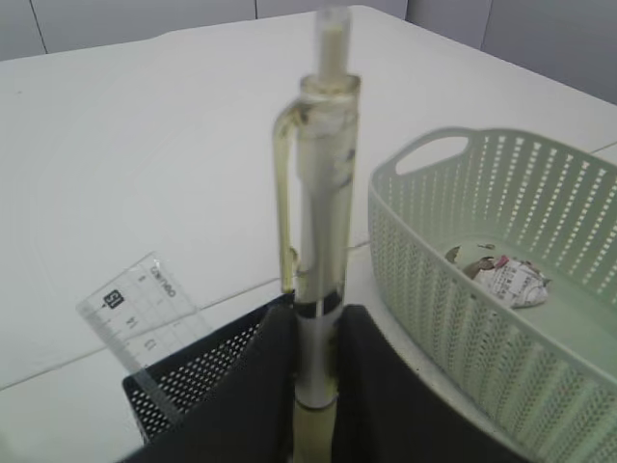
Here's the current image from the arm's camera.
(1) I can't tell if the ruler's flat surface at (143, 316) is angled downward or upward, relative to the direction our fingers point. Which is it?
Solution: up
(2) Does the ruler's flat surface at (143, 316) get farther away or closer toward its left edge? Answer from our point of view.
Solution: closer
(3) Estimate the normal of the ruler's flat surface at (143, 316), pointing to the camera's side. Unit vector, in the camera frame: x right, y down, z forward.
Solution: x=0.63, y=0.02, z=-0.77
